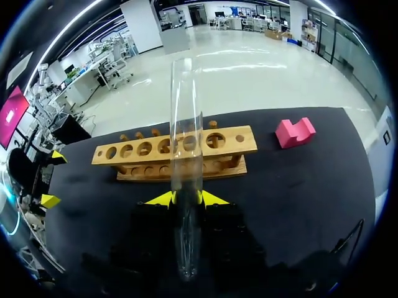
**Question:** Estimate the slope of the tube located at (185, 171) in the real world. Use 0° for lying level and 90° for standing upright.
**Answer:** 22 degrees

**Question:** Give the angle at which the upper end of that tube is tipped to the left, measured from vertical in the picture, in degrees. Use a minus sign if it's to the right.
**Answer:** 1

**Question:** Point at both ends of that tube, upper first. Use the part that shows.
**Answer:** (185, 58) and (189, 281)

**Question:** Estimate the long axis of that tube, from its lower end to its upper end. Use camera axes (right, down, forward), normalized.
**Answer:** [-0.03, -0.99, 0.16]

